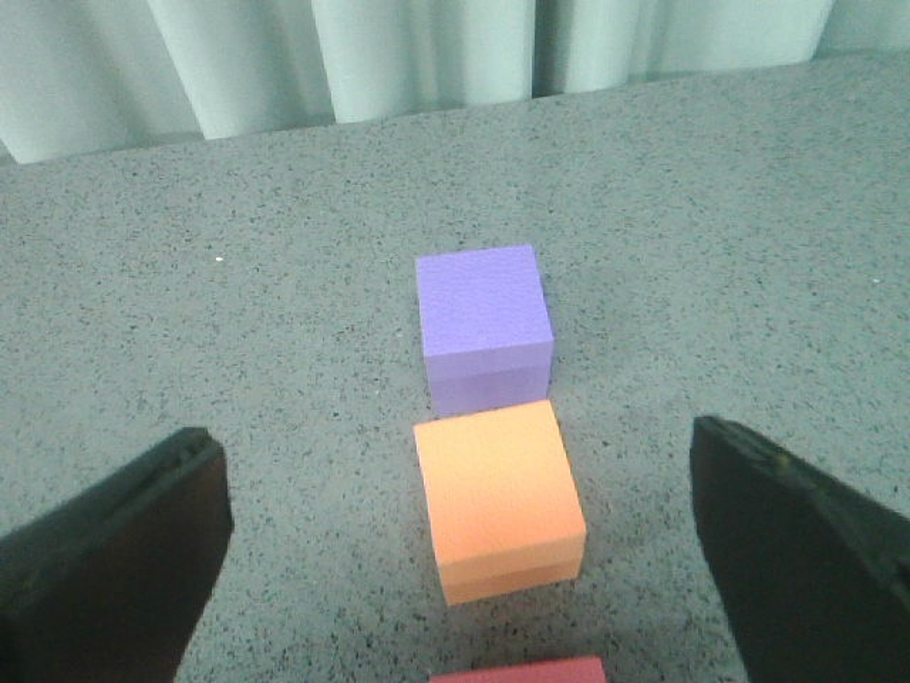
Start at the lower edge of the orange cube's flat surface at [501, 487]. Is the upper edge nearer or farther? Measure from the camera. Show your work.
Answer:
Normal (right, down, forward): (-0.06, -0.55, -0.83)
Result: farther
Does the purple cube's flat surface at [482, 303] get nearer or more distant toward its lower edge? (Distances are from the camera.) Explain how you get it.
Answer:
Normal (right, down, forward): (-0.05, -0.55, -0.83)
Result: nearer
